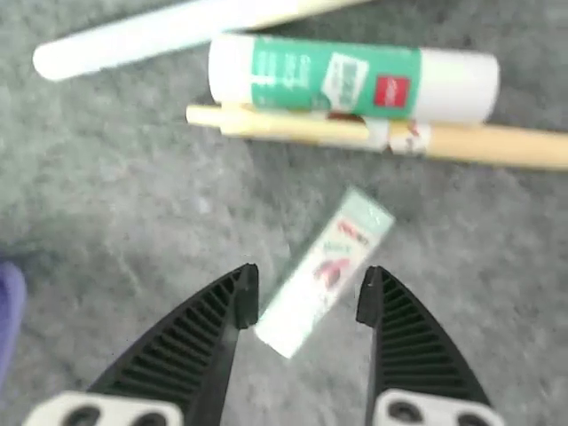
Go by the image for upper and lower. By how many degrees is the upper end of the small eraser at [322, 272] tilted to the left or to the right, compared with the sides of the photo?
36° right
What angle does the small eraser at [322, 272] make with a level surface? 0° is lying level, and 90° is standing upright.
8°
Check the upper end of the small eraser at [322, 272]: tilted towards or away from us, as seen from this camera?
towards
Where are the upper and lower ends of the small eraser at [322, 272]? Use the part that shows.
[374, 200] and [269, 347]
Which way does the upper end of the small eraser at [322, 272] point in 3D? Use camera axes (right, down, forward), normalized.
(0.56, -0.82, -0.13)
